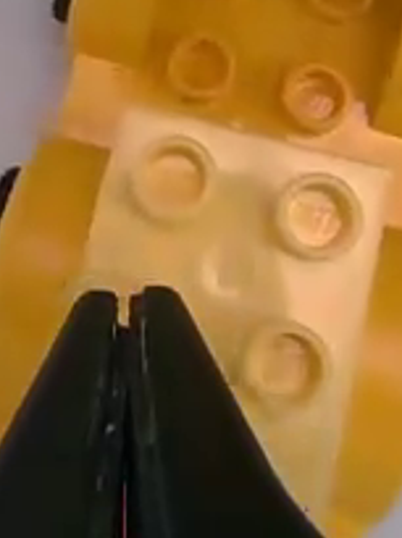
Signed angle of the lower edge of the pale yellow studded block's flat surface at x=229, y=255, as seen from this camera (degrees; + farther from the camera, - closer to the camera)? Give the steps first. Normal (right, down, forward): (0.06, 0.03, -1.00)
Result: 1
